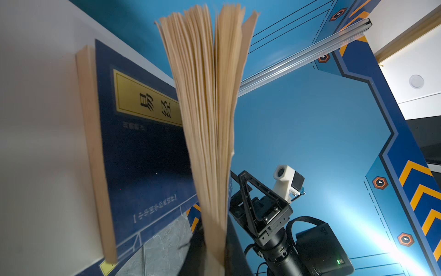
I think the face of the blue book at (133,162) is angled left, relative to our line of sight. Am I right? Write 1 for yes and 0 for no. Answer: 0
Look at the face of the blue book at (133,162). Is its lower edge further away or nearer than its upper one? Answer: nearer
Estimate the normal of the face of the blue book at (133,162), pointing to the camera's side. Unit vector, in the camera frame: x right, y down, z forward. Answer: (0.89, -0.29, -0.34)
